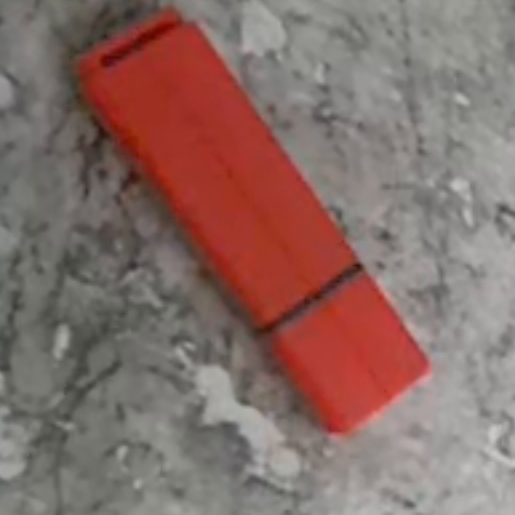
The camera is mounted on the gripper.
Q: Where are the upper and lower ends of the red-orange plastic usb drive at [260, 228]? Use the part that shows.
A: [124, 28] and [384, 412]
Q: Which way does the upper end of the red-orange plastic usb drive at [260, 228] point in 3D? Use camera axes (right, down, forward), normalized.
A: (-0.55, -0.83, -0.04)
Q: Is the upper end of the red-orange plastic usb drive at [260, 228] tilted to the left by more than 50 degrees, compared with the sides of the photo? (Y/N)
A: N
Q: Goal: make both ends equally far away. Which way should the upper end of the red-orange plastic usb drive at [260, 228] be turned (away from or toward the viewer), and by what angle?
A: turn it away from the viewer by 2 degrees
